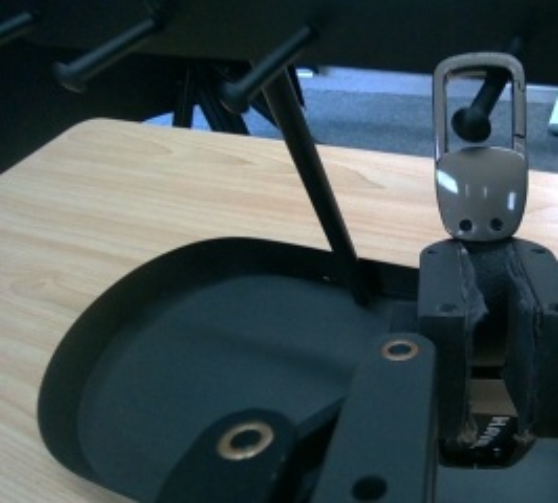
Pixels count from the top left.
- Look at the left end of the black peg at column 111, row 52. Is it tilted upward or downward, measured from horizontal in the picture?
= down
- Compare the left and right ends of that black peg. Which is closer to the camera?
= left
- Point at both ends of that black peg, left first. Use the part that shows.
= column 60, row 83 and column 158, row 22
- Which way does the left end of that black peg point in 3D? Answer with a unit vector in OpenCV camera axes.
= (-0.46, 0.73, -0.50)
